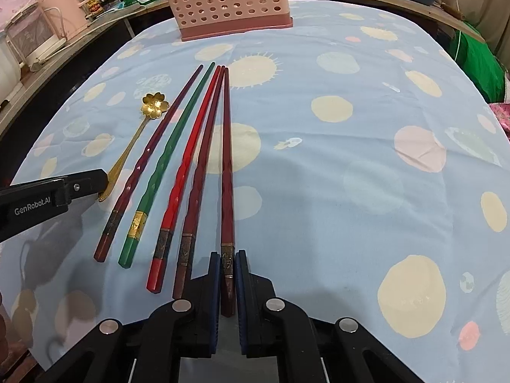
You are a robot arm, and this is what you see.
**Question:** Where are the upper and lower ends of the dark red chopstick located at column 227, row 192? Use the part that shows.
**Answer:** column 226, row 67 and column 227, row 316

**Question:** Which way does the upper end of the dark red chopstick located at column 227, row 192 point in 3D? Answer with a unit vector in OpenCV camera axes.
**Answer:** x=-0.07, y=-0.83, z=0.55

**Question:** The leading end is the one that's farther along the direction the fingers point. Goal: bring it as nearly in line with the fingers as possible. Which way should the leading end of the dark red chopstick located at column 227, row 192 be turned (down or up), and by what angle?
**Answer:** Turn it 44° down

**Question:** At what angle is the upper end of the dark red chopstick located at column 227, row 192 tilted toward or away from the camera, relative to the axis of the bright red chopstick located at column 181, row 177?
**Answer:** 3° away from the camera

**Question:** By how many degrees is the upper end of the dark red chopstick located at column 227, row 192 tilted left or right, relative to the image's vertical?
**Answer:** 0°

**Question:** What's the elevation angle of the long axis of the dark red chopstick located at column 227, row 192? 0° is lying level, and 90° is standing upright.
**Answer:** 1°

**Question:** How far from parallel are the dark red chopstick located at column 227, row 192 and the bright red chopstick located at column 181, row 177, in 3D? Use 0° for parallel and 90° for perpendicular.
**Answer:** 9°

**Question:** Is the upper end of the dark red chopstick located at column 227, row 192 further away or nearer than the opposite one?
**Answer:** Further away

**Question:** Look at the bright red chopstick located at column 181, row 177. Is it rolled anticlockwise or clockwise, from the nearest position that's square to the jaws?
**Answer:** Clockwise

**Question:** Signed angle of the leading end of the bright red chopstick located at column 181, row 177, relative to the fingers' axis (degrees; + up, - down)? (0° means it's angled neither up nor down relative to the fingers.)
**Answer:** 46

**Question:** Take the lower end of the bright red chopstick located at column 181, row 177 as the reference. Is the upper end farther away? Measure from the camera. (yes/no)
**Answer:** Yes

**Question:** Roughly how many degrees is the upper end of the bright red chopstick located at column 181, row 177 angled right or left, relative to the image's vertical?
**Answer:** 16° right

